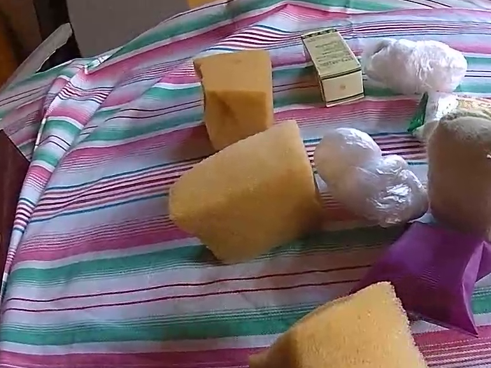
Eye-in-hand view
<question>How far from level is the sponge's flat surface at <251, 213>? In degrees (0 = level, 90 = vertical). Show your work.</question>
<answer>Normal (right, down, forward): x=0.27, y=0.68, z=-0.68
Up: x=-0.29, y=-0.69, z=-0.67
Result: 85 deg.</answer>
